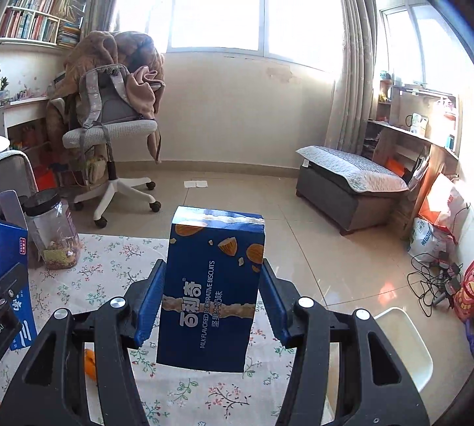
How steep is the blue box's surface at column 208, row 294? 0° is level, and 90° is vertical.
49 degrees

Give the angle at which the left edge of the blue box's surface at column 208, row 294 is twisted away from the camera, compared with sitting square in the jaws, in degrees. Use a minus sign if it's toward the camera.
1

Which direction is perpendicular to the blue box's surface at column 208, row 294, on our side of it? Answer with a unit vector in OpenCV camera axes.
(0.10, -0.18, -0.98)

